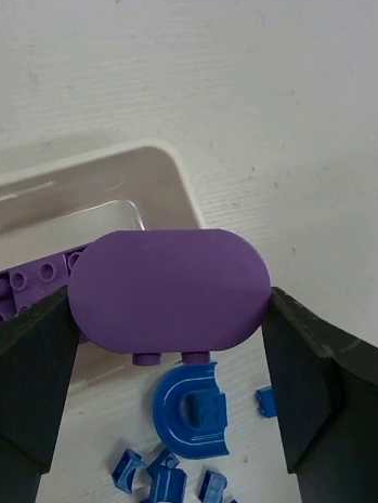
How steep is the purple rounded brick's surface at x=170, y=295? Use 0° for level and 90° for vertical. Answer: 16 degrees
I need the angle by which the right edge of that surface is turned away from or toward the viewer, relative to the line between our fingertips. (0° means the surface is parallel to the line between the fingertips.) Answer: 2 degrees away
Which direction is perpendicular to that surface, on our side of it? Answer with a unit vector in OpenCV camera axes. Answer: (0.03, -0.05, -1.00)
